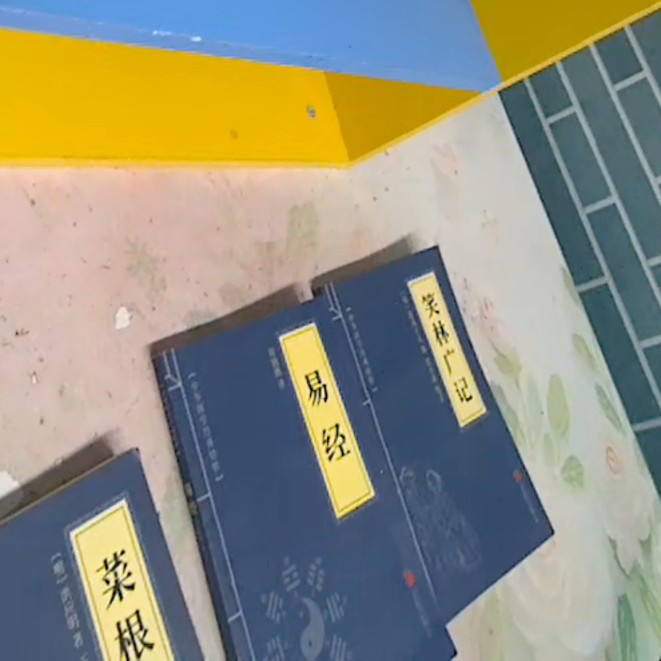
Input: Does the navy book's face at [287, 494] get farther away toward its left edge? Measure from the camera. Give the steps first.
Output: Normal (right, down, forward): [0.72, -0.26, -0.64]
Result: No
